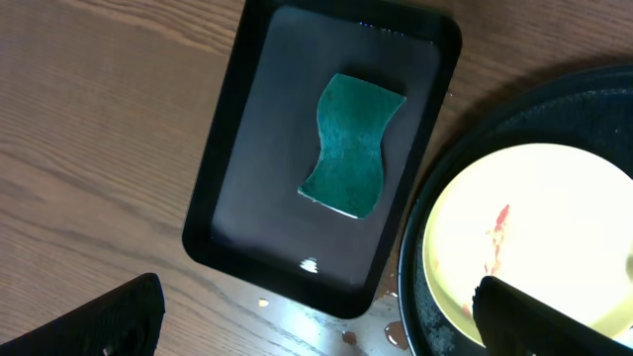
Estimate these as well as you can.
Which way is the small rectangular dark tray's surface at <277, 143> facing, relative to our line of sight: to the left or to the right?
to the left

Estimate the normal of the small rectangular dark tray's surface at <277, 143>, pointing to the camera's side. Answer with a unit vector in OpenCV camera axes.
[-0.17, 0.05, -0.98]

